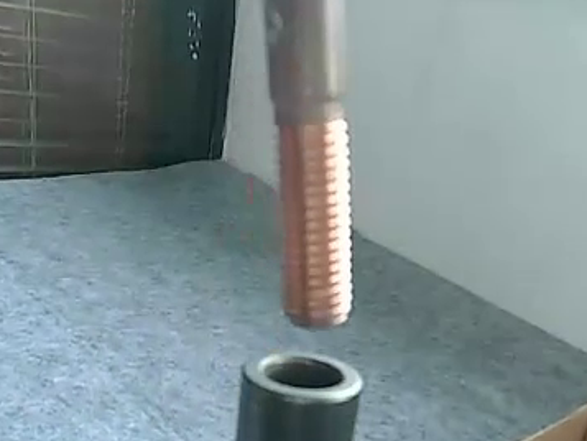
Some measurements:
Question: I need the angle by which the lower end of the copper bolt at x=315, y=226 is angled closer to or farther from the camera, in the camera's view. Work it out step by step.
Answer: Ends: lower x=315, y=326; upper x=314, y=119
Axis, upper to lower (right, down, forward): (0.01, 0.99, 0.11)
Result: Farther from the camera by 7°

